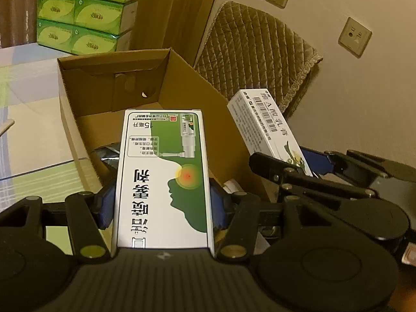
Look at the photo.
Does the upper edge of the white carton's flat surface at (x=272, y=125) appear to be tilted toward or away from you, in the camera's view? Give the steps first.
Normal (right, down, forward): (0.40, -0.41, -0.82)
Result: Away from me
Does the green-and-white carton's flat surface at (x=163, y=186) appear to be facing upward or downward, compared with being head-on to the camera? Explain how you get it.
Normal (right, down, forward): (0.15, -0.50, -0.85)
Result: Upward
